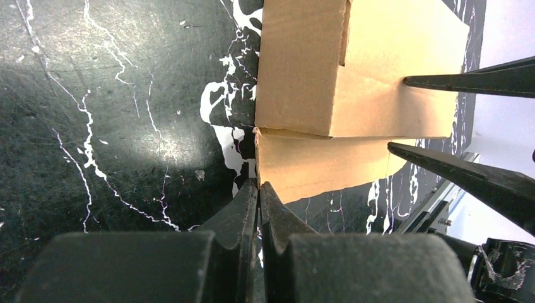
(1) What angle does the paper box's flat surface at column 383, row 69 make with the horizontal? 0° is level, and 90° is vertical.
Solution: 2°.
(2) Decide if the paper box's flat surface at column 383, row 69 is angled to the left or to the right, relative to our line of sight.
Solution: Right.
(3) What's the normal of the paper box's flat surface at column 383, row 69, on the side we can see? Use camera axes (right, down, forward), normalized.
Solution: [0.66, 0.19, -0.73]
